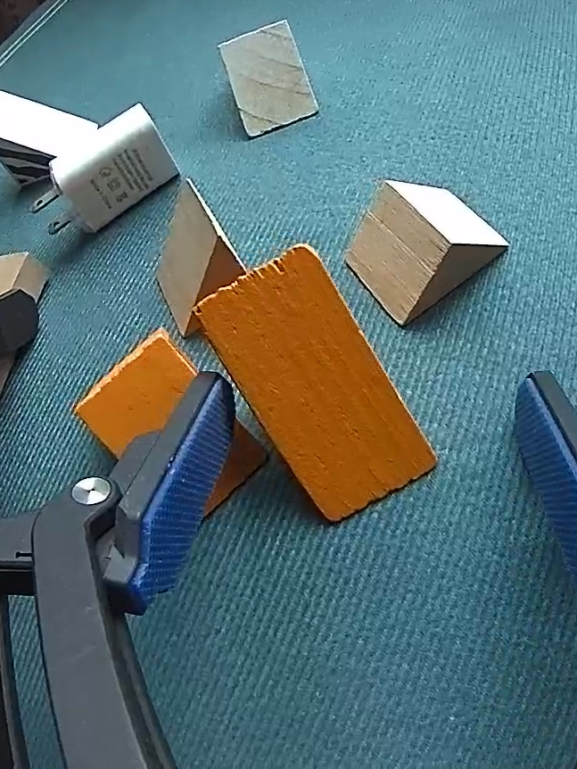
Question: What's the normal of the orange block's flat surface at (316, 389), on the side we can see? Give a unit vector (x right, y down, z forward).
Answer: (0.10, 0.19, -0.98)

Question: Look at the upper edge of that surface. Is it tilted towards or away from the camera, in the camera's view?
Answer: towards the camera

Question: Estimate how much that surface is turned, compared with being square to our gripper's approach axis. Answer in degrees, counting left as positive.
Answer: -16

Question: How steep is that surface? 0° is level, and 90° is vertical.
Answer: 43°

